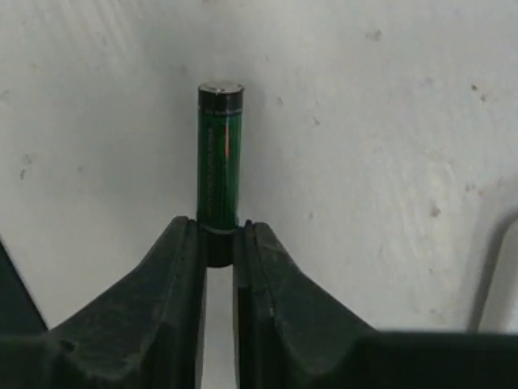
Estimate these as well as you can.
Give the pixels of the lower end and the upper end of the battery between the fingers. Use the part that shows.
(x=218, y=266) and (x=219, y=81)
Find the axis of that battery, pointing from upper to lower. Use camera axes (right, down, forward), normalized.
(-0.03, 0.91, 0.41)
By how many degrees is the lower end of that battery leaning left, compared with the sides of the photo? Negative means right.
0
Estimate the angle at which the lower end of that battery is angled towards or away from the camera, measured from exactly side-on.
Away from the camera by 23°
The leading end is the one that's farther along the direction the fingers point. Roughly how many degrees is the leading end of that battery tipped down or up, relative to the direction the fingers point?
Up by 60°
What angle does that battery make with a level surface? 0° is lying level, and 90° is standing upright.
2°
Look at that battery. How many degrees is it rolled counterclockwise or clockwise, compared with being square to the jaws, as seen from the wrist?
0°
